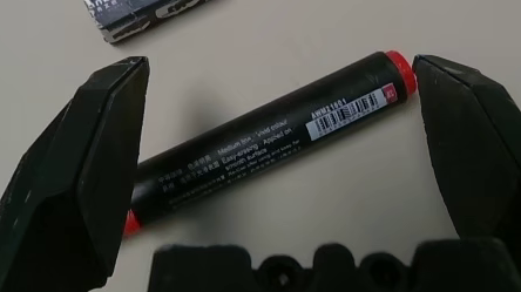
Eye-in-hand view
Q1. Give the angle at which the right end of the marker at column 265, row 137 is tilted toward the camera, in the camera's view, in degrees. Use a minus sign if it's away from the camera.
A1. -4

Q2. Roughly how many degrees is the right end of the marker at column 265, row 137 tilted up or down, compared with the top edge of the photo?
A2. Up by 26°

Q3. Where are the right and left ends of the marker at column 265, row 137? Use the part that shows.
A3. column 410, row 65 and column 115, row 209

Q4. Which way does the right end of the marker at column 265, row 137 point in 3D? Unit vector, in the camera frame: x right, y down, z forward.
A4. x=0.90, y=-0.43, z=0.05

